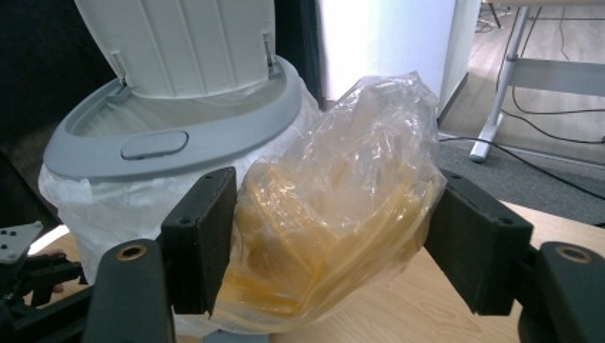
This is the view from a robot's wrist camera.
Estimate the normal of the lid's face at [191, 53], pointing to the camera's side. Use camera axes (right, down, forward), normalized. x=0.08, y=0.58, z=-0.81
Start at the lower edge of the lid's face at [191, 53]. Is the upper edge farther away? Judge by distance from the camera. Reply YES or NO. NO
